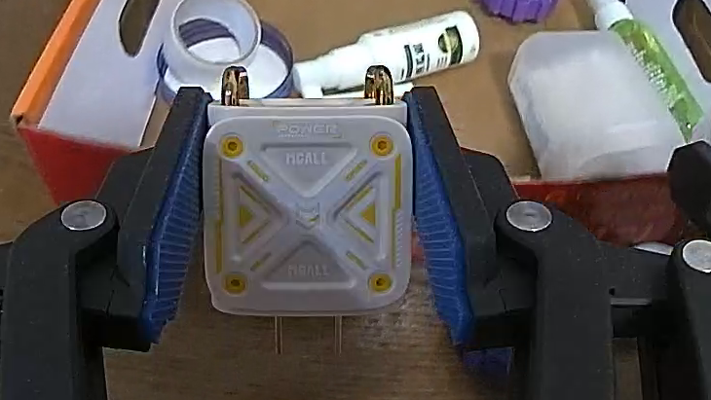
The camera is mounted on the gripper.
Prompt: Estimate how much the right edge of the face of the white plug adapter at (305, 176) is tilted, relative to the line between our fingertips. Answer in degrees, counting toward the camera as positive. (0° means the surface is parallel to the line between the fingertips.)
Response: -1

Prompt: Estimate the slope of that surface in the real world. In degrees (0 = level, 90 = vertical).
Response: 28°

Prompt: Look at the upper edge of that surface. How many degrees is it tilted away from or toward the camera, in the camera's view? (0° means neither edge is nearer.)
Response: Away by 7°

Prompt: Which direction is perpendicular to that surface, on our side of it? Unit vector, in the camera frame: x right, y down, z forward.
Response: (0.11, -0.09, -0.99)

